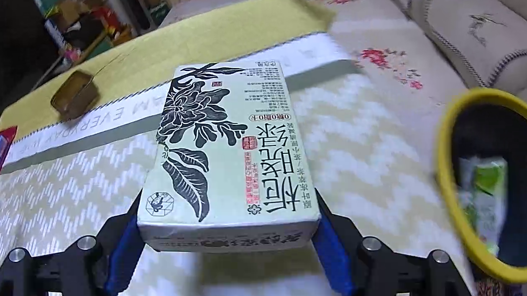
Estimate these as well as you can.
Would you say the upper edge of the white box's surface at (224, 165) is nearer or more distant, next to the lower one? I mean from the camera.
more distant
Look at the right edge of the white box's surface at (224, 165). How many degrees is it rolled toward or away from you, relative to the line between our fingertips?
toward me by 4 deg
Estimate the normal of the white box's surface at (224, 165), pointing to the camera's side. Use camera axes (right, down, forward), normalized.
(0.04, -0.62, -0.78)
